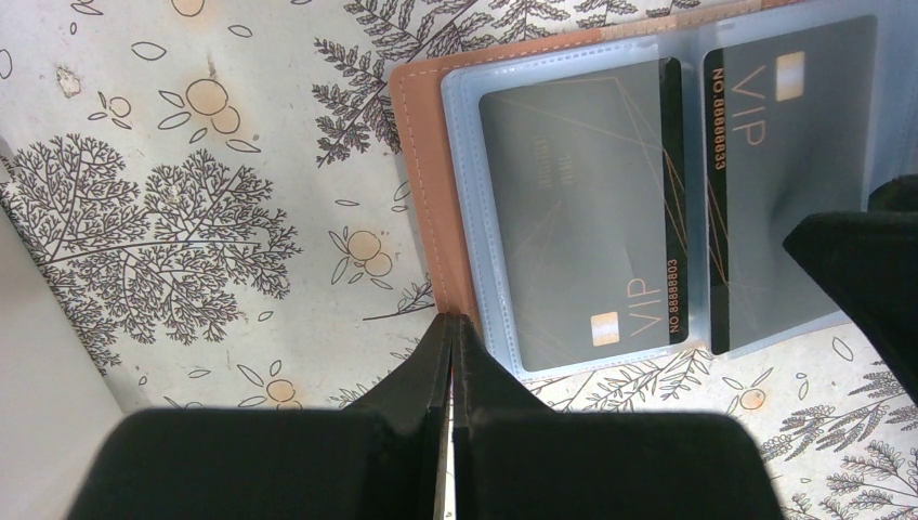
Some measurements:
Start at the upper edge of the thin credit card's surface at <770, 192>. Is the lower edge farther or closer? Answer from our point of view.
farther
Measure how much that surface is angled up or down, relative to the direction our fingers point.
30° up
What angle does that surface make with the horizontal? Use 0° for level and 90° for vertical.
3°
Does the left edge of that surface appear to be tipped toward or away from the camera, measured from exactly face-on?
toward
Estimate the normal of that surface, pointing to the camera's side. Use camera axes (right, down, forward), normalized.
x=0.09, y=0.33, z=-0.94
